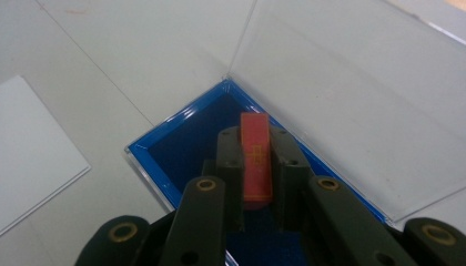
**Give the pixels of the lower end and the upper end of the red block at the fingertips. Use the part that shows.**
260,208 and 255,112

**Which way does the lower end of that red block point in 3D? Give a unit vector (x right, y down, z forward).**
(0.02, 0.93, -0.37)

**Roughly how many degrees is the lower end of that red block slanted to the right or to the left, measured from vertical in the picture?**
3° to the right

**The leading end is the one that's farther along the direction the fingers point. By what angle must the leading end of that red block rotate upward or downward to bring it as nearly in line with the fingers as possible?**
turn it 51° downward

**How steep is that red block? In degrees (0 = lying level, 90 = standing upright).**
6°

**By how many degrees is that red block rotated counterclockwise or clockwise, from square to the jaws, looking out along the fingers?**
1° counterclockwise

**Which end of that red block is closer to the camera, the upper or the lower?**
the lower end

